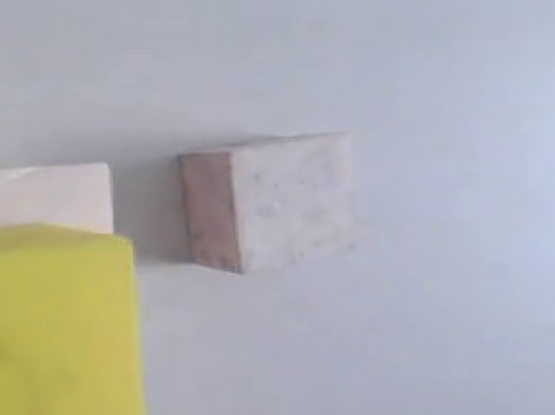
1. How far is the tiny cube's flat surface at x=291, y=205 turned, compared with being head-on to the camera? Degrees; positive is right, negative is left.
30
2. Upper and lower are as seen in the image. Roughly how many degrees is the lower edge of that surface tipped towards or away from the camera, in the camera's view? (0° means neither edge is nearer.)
2° away
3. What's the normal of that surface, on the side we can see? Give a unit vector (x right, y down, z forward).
[0.49, 0.03, -0.87]
